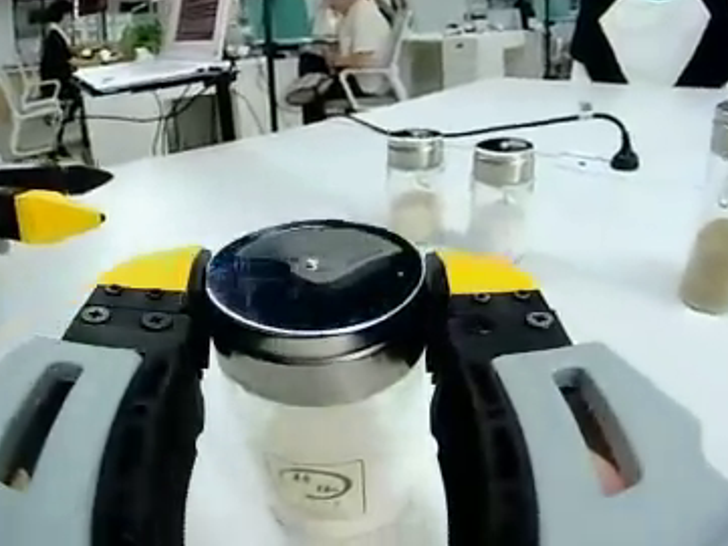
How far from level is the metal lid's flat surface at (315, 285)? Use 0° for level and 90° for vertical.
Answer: 11 deg
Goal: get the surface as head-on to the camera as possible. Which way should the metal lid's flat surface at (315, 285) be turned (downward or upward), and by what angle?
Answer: Turn it down by 44 deg
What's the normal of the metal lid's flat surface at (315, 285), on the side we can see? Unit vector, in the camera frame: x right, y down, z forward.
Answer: (0.03, -0.72, -0.70)
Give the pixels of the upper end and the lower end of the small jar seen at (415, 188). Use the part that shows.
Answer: (414, 130) and (414, 245)
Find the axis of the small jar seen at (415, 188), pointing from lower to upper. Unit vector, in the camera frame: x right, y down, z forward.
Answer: (-0.03, -0.86, -0.51)
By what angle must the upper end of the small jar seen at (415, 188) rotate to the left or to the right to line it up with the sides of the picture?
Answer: 0 deg
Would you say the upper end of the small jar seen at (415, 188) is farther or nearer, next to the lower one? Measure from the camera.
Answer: Nearer
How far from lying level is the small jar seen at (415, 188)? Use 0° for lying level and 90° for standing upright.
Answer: 86 deg
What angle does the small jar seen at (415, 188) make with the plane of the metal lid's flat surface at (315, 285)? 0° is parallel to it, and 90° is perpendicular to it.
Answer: 76 deg
